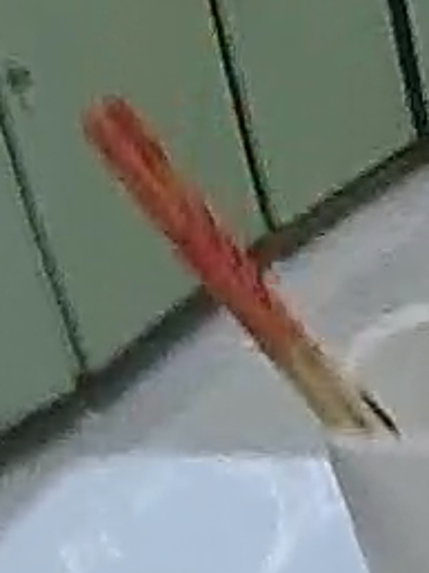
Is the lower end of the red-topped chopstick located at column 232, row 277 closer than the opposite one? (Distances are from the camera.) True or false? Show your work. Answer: Ends: lower column 377, row 447; upper column 93, row 105
Axis, upper to lower (right, down, forward): (0.63, 0.74, 0.23)
Result: false
